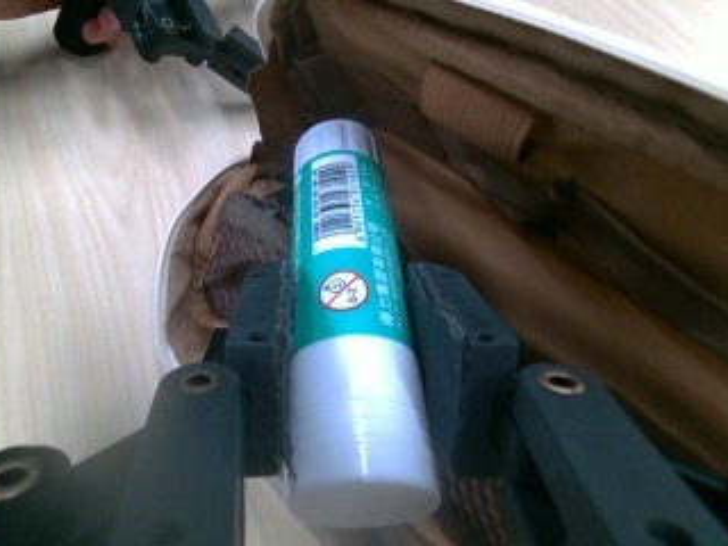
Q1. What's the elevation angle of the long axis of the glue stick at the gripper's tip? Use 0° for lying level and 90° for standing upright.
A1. 8 deg

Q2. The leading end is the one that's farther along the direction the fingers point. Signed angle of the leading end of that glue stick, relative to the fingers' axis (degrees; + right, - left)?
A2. -2

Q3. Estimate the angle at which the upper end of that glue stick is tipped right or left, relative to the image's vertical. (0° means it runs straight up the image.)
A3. 6 deg left

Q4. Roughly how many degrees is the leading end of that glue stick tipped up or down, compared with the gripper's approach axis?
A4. 32 deg up

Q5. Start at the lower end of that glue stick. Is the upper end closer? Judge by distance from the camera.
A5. nope

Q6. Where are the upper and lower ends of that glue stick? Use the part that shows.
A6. (328,121) and (371,525)

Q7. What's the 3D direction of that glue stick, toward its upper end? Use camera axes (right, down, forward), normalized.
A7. (-0.10, -0.77, 0.63)

